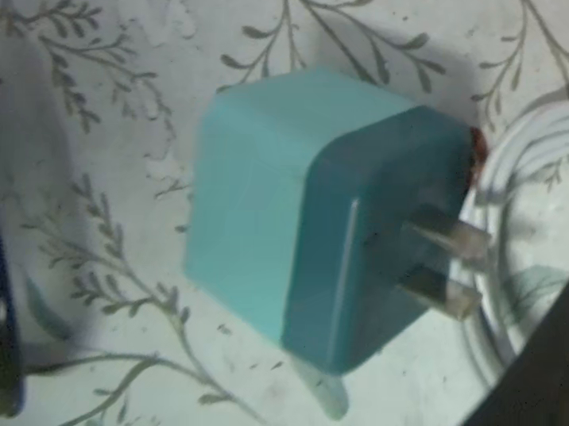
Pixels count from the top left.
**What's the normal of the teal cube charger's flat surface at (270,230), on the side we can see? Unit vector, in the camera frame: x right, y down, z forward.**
x=-0.79, y=0.31, z=-0.53

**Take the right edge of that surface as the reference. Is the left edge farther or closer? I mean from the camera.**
farther

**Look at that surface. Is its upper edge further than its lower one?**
no

